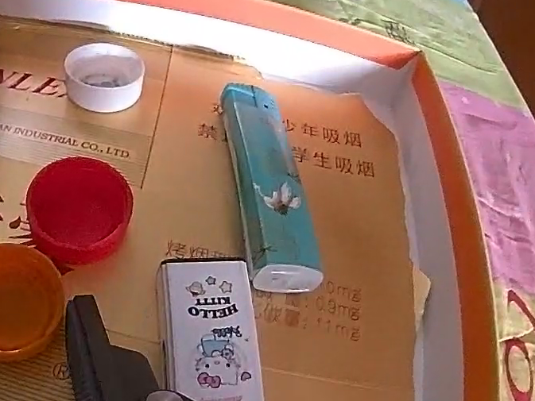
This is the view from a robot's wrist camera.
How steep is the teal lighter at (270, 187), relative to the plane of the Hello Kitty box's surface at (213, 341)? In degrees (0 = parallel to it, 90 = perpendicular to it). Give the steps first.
Ends: upper (245, 79); lower (287, 297)
Axis, lower to upper (right, down, forward): [-0.14, -0.76, 0.64]
Other normal: [0.33, -0.54, -0.77]
Result: 7°.
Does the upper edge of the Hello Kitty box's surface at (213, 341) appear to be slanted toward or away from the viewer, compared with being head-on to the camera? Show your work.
Normal (right, down, forward): [0.33, -0.54, -0.77]
Result: Away from the viewer.
